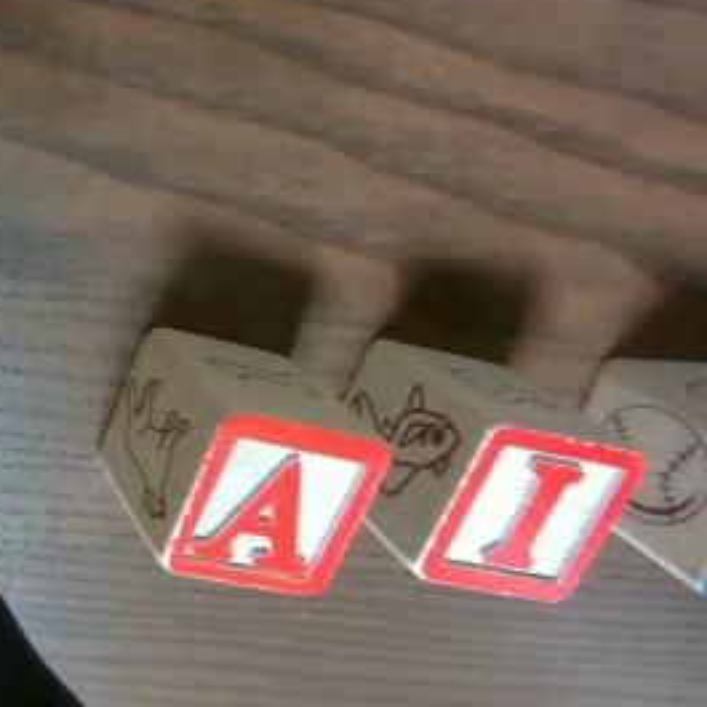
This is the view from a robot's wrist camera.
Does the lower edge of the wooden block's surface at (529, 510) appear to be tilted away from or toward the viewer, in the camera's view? away from the viewer
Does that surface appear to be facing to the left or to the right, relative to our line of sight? to the right
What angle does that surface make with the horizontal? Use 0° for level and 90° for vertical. 0°
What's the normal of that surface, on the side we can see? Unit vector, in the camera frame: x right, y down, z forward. [0.52, 0.43, -0.73]
